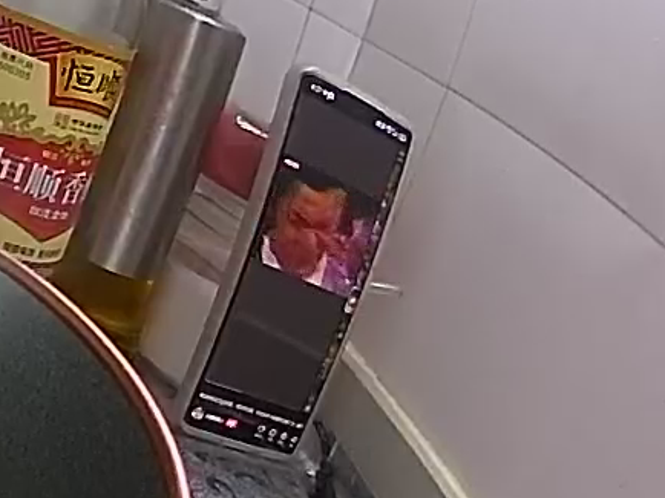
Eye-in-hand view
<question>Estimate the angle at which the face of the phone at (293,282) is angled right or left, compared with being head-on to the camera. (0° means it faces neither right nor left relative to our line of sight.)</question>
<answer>Right by 36 degrees</answer>
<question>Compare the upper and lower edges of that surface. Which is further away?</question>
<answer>Lower</answer>
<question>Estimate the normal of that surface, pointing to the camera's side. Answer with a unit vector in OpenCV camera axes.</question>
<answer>(0.59, 0.31, -0.75)</answer>
